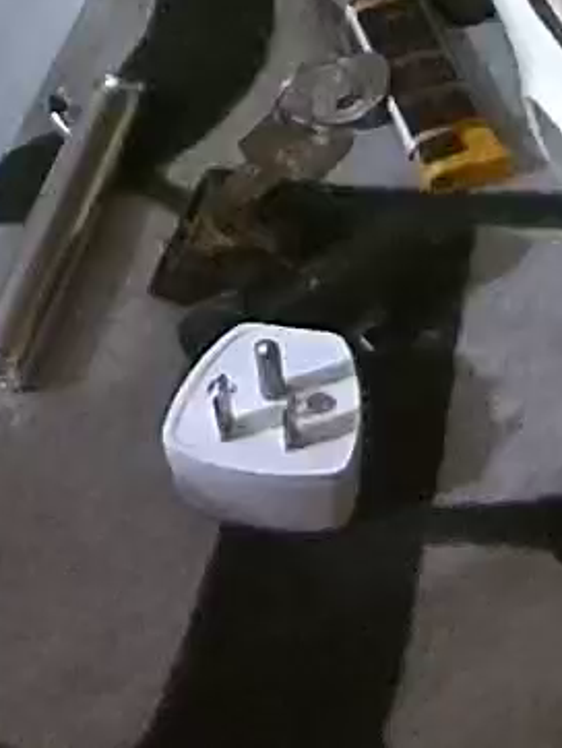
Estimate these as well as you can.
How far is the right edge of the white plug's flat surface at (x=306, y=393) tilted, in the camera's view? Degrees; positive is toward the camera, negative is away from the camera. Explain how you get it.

Normal (right, down, forward): x=-0.05, y=-0.56, z=-0.83
Result: 3

